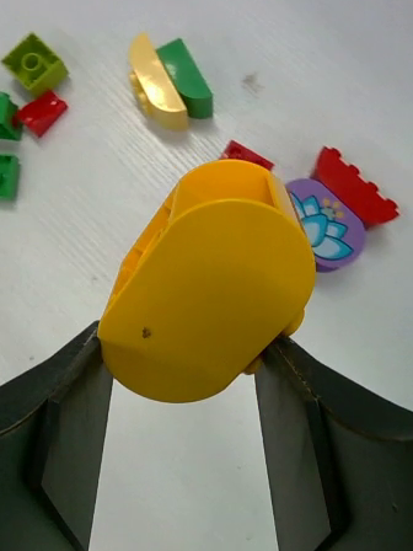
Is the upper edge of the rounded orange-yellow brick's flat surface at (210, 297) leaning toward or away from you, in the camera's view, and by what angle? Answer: Toward by 30°.
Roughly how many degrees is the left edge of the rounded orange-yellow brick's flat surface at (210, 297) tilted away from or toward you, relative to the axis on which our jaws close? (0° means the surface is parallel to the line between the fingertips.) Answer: Away by 3°.
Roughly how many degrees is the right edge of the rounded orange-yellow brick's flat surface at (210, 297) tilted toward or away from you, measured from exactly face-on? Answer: Toward by 1°.
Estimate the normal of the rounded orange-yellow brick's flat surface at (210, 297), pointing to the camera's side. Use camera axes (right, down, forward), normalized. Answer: (-0.02, 0.46, -0.89)
